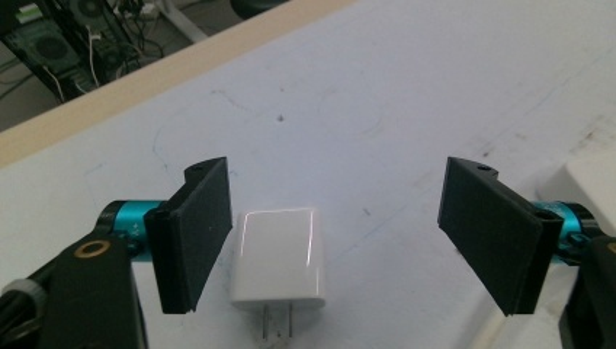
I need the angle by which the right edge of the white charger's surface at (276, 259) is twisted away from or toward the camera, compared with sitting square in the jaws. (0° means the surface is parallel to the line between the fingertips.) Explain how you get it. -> Normal (right, down, forward): (-0.05, -0.52, -0.85)
Line between the fingertips: (1.00, 0.00, 0.00)
Result: 3° toward
